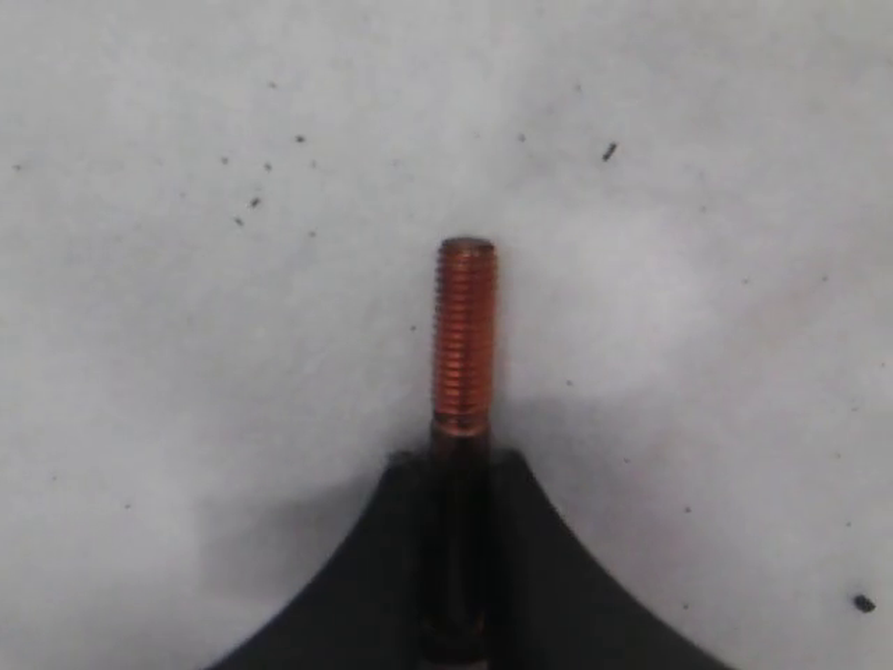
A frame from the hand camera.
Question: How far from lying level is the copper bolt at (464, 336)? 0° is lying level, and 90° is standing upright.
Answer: 6°

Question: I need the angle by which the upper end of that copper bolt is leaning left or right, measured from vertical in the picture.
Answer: 2° right

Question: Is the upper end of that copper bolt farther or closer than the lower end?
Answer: closer

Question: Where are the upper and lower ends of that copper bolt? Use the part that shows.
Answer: (468, 237) and (461, 437)

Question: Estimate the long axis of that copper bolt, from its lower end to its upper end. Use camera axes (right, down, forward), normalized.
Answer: x=0.03, y=-0.96, z=-0.29

